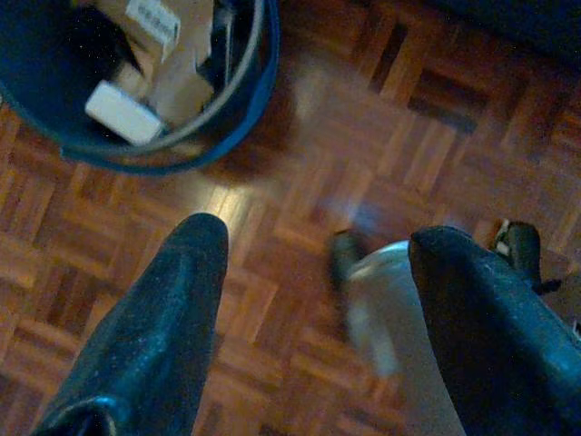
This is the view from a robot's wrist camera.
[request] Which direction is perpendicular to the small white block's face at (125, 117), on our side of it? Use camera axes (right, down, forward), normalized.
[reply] x=0.18, y=-0.01, z=-0.98
